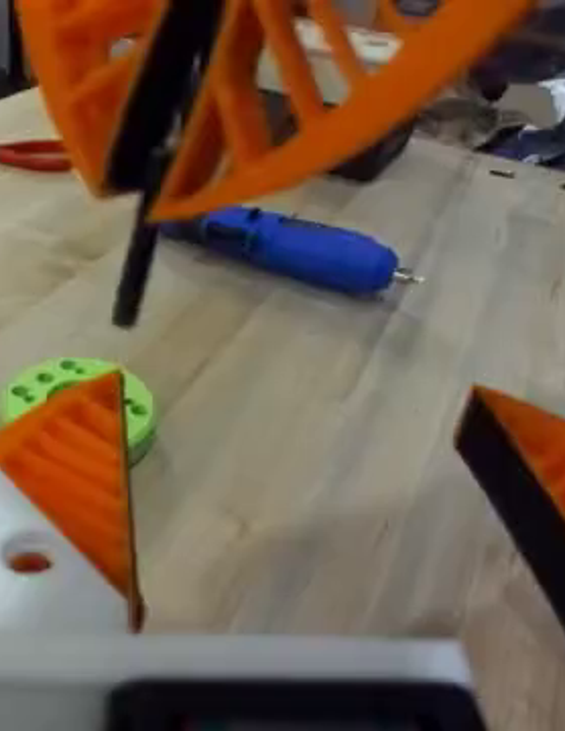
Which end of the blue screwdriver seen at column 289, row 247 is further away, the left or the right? left
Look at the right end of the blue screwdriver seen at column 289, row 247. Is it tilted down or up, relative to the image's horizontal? down
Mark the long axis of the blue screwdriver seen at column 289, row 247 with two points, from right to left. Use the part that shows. column 422, row 279 and column 164, row 216
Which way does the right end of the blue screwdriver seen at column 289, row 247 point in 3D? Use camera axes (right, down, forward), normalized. x=0.93, y=0.30, z=-0.21
